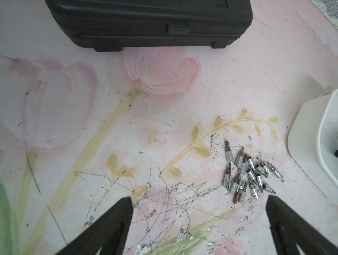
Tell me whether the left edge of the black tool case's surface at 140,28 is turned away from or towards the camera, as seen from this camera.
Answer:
Towards the camera.
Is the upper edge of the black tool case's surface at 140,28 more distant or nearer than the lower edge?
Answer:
Nearer.
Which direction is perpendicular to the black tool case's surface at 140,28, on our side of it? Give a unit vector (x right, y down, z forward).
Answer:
x=0.25, y=0.96, z=-0.11
